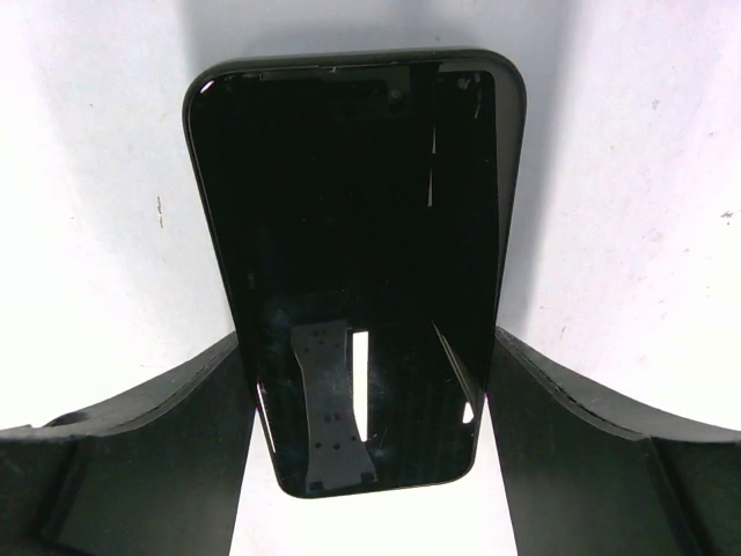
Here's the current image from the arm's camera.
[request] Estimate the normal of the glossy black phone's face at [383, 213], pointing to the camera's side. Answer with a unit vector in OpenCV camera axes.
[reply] x=0.09, y=0.48, z=-0.87
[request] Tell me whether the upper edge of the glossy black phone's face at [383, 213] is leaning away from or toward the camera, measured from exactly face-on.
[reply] toward the camera
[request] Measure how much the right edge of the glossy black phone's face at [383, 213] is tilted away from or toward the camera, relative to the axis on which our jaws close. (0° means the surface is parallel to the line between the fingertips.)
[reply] away from the camera by 6 degrees
